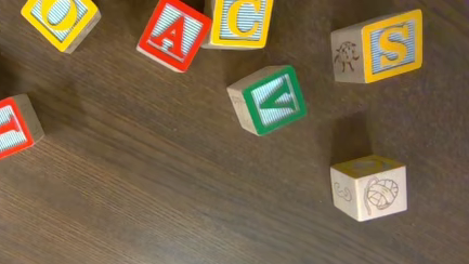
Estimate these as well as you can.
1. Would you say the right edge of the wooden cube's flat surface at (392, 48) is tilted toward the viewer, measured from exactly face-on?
No
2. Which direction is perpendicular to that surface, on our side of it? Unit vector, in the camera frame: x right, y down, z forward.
[0.27, 0.18, -0.95]
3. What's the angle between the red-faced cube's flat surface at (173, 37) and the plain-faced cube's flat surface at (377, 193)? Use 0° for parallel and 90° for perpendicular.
3 deg
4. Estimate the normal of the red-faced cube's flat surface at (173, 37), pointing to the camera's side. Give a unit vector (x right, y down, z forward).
[0.27, 0.20, -0.94]
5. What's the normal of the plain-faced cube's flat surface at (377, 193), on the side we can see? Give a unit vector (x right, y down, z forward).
[0.26, 0.15, -0.95]
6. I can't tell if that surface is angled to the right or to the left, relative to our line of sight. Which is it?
Right
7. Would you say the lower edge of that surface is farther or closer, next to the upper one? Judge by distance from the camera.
Farther
